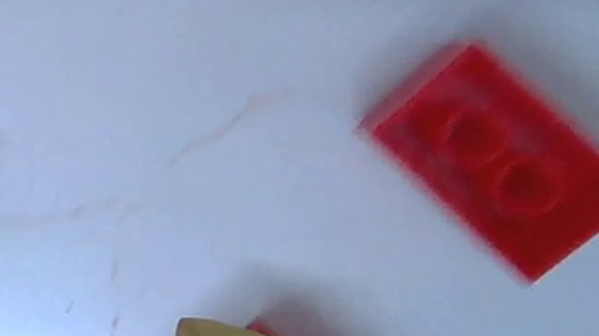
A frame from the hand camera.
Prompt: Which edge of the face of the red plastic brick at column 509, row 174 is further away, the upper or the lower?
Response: lower

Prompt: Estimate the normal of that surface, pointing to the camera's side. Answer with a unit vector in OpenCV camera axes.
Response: [0.05, 0.15, -0.99]

